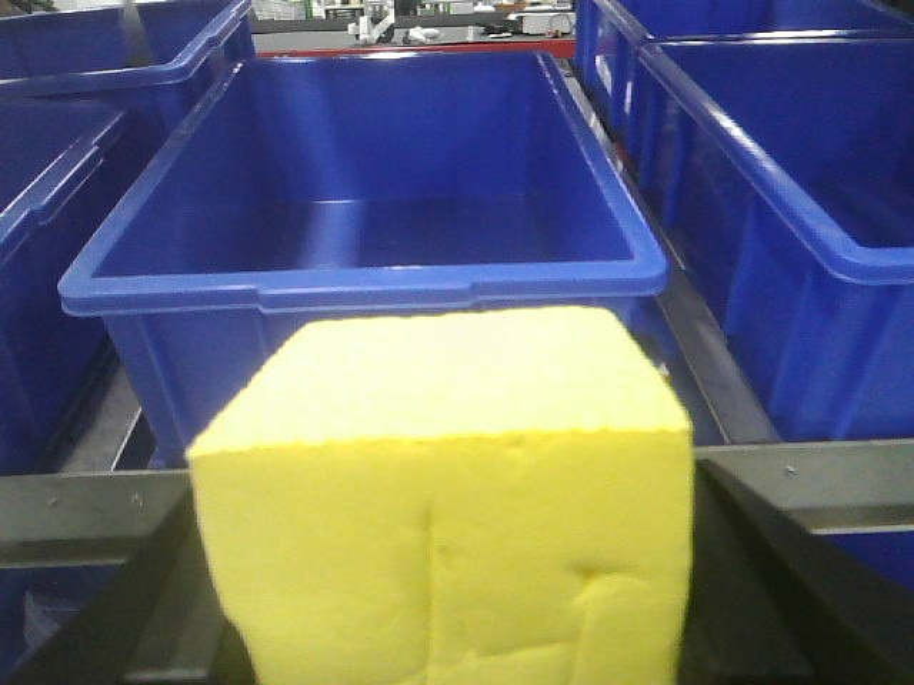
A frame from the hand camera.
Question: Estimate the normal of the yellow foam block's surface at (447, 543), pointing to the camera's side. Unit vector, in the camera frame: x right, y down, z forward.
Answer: [0.04, 0.38, -0.92]

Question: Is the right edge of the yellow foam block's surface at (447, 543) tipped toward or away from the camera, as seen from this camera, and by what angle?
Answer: Away by 2°.

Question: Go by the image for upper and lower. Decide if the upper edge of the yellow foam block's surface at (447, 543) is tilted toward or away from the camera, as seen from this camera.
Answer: Toward.

